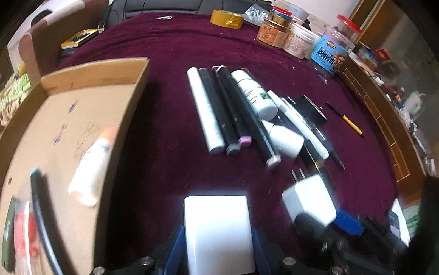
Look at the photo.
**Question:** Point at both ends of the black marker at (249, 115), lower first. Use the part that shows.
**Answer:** (275, 165) and (218, 67)

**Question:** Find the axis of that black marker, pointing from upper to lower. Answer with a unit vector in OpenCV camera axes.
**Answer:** (0.34, 0.80, -0.49)

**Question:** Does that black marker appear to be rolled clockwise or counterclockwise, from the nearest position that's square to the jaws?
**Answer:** Counterclockwise

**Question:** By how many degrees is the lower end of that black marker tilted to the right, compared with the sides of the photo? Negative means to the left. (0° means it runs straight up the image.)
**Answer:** 30

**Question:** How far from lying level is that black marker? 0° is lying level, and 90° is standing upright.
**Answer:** 2 deg

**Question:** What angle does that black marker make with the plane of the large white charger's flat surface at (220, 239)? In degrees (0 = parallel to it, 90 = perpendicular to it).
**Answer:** 1 deg

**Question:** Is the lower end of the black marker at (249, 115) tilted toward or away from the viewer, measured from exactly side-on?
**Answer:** Toward the viewer

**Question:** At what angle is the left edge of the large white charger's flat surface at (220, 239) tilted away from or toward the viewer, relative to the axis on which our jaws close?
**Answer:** 11 deg toward the viewer

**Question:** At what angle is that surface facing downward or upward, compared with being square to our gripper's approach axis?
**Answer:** 37 deg upward

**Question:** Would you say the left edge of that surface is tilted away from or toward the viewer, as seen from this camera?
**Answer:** Toward the viewer

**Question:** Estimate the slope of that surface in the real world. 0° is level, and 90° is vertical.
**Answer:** 1 deg

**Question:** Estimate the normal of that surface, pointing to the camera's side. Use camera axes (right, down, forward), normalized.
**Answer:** (0.21, -0.59, -0.78)

